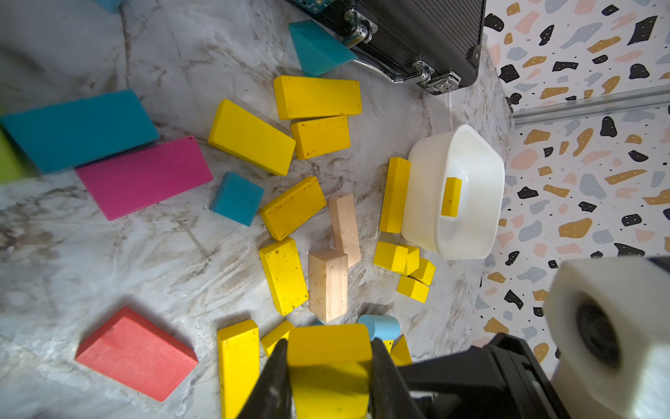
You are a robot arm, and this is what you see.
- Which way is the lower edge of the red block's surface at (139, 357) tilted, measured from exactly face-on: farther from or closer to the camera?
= Farther
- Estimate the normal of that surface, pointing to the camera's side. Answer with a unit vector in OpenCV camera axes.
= [0.66, 0.10, -0.75]
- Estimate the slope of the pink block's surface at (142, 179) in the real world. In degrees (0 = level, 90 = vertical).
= 1 deg
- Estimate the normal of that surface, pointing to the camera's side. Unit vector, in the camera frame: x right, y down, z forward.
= [0.66, 0.12, -0.74]
